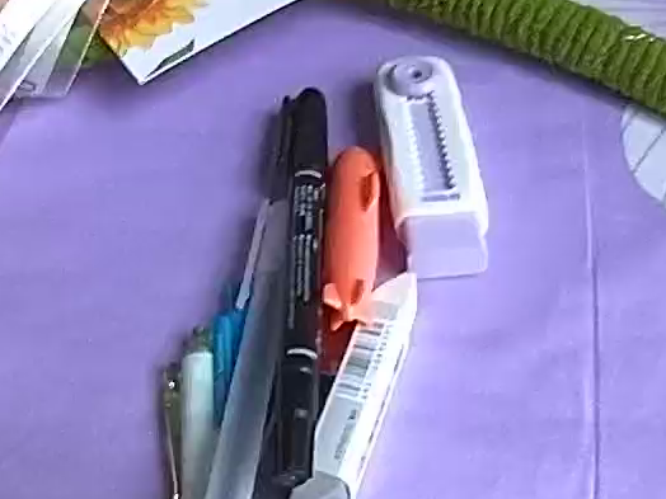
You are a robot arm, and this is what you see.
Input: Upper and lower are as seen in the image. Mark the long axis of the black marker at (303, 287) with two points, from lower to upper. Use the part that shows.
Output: (294, 486) and (308, 89)
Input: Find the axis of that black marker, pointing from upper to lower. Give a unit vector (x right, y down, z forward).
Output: (0.00, 0.71, -0.71)
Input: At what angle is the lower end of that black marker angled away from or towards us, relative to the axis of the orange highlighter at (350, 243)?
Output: 0°.
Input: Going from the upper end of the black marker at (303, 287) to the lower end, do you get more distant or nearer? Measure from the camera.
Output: Nearer.
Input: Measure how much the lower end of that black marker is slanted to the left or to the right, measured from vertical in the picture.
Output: 2° left.
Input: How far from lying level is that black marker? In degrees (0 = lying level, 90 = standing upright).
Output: 6°.
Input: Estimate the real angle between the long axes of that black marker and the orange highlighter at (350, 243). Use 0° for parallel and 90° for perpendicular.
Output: 4°.
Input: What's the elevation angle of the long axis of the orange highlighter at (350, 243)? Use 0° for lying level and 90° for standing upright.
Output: 7°.
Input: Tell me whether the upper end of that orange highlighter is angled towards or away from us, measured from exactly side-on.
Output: Away.
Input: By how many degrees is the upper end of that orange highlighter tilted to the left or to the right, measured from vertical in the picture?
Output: 4° right.
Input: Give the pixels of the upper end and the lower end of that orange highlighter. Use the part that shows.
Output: (356, 146) and (343, 339)
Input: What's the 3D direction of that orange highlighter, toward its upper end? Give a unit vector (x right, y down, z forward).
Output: (0.07, -0.71, 0.71)
